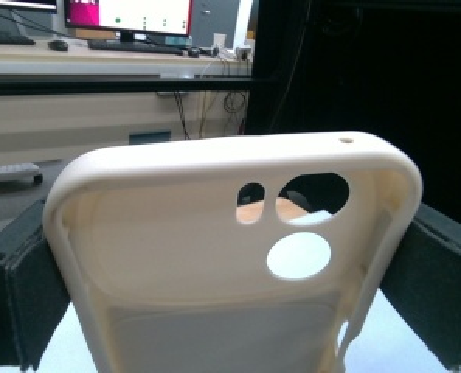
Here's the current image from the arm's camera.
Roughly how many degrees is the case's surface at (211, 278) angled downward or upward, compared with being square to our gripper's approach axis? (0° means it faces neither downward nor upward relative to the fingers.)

Down by 9°

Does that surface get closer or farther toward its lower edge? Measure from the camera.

Farther

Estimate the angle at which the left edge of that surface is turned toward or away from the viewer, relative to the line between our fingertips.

Toward by 5°

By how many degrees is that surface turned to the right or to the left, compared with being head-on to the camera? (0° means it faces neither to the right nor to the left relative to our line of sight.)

Right by 11°

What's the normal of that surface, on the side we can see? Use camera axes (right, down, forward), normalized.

(0.20, 0.44, -0.88)

